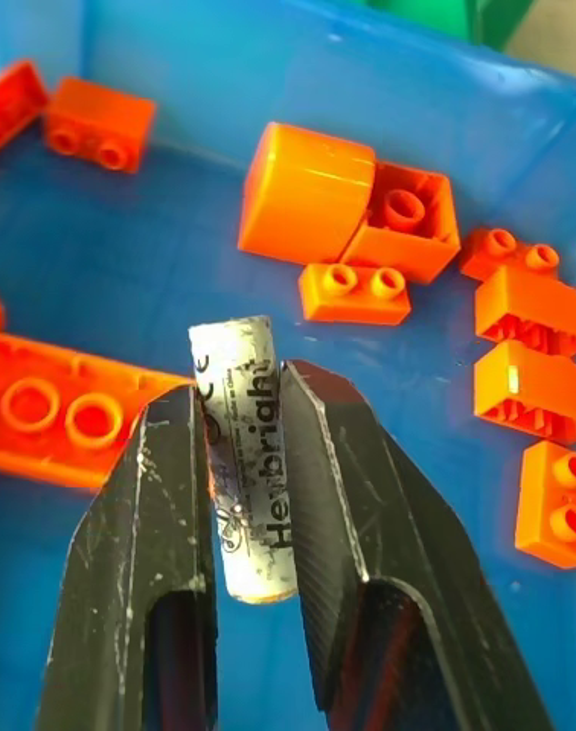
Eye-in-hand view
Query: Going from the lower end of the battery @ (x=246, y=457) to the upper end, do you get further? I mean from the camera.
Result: no
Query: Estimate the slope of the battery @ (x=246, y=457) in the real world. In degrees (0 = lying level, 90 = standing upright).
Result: 30°
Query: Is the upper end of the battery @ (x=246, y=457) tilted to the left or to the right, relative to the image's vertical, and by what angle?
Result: 6° left
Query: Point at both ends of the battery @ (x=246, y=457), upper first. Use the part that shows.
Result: (x=232, y=319) and (x=260, y=604)
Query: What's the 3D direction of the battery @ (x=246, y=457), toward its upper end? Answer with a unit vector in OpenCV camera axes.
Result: (-0.09, -0.99, -0.09)
